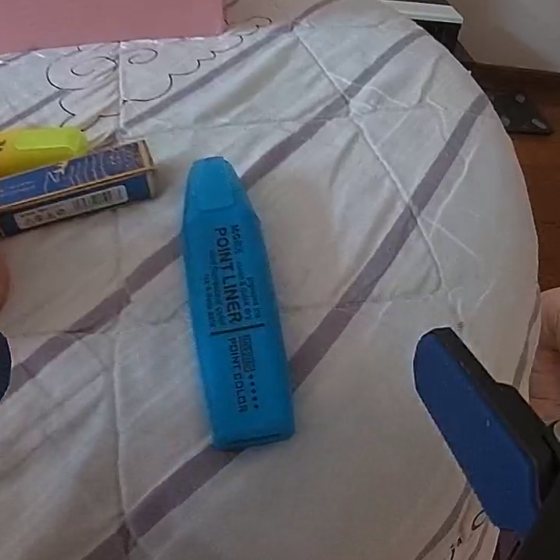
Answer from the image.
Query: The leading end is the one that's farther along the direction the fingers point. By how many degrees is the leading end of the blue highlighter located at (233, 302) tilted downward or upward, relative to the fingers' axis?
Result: Up by 31°.
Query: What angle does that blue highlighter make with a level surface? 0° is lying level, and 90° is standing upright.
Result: 3°.
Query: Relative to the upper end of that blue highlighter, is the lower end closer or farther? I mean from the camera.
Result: Closer.
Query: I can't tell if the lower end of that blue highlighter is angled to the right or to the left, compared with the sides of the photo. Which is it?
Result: Right.
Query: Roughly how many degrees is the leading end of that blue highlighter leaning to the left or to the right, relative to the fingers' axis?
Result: Left by 8°.
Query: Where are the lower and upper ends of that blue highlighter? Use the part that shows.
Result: (257, 446) and (208, 158)
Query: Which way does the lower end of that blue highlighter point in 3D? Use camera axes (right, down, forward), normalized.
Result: (0.20, 0.82, -0.53)
